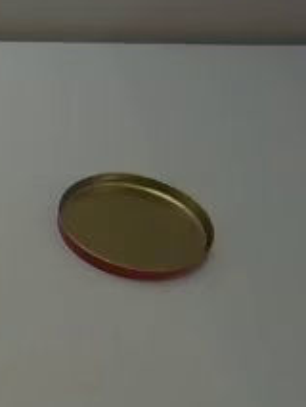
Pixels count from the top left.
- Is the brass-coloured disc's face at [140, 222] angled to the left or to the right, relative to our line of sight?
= to the right
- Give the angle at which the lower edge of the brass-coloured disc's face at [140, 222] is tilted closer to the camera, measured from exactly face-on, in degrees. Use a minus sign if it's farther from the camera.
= 50
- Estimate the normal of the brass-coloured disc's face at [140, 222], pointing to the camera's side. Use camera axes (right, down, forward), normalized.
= x=0.27, y=-0.75, z=-0.60
